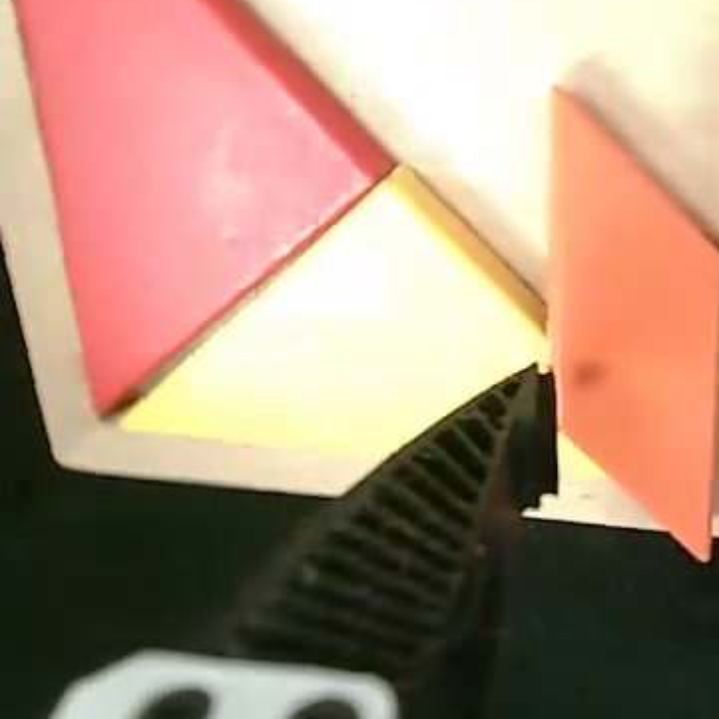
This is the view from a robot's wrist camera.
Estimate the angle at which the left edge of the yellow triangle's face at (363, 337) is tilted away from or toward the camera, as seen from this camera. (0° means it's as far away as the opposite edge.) away from the camera by 19°
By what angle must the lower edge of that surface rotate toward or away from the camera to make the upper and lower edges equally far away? turn it toward the camera by 31°
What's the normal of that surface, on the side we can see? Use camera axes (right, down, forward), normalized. [-0.28, 0.51, -0.81]
